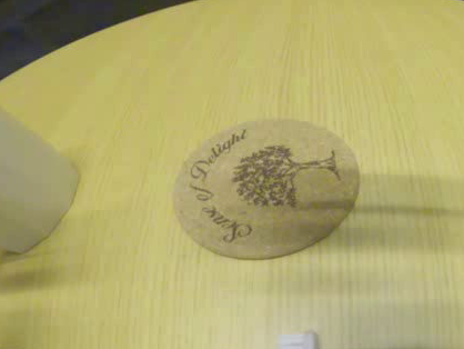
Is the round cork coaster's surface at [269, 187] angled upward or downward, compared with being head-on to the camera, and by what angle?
upward by 35°
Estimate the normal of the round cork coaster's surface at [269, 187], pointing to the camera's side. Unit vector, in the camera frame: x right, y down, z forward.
(-0.20, -0.60, -0.78)
